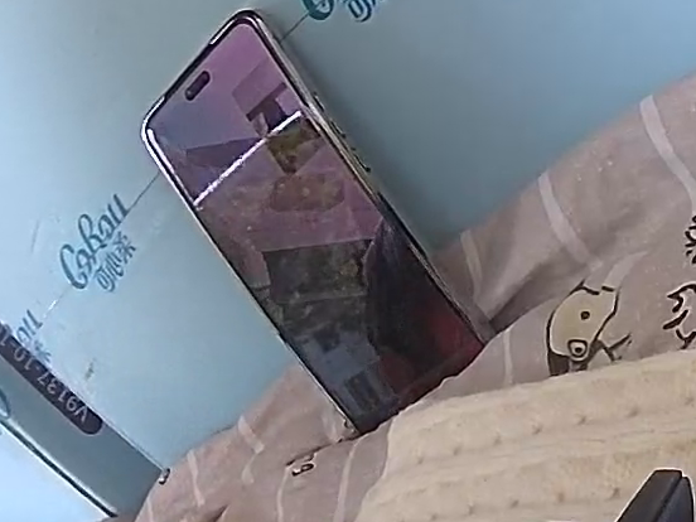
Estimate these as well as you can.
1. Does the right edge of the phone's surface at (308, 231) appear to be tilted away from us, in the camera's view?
nope
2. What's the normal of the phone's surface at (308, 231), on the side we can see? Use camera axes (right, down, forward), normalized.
x=-0.48, y=0.31, z=-0.82
